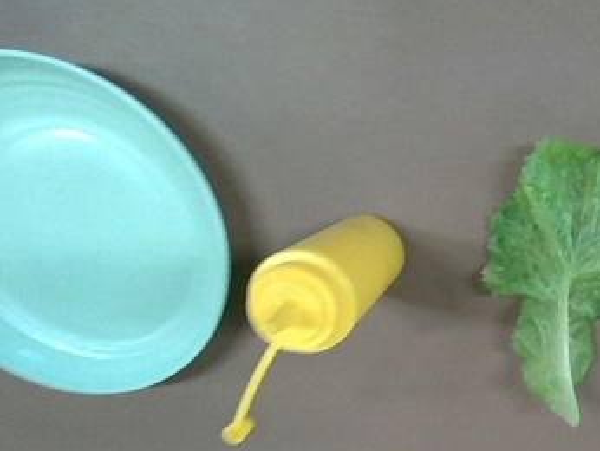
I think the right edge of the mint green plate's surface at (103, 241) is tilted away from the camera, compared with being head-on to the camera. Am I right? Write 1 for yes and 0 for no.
0
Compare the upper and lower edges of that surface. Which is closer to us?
upper
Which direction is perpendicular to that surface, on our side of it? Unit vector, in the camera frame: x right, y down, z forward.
(-0.32, 0.14, -0.94)
